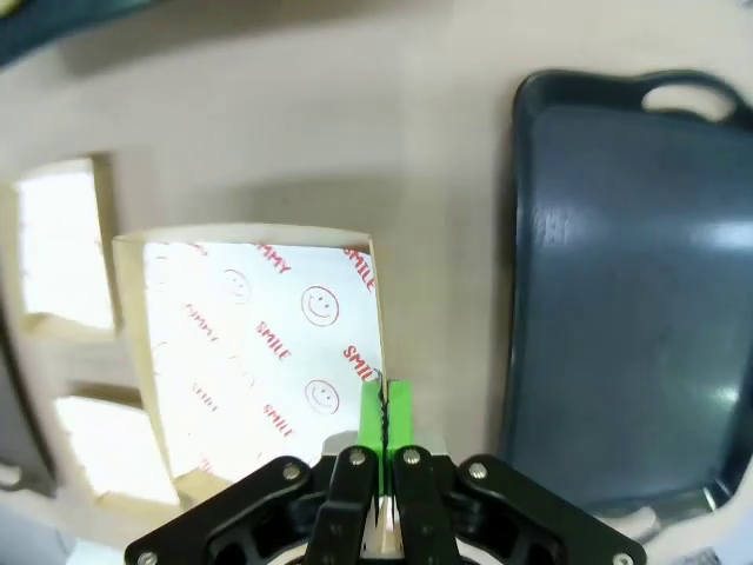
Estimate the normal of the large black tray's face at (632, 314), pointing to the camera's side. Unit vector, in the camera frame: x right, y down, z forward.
x=-0.07, y=0.26, z=-0.96
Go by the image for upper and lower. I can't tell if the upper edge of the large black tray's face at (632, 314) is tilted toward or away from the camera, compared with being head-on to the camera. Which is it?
toward the camera
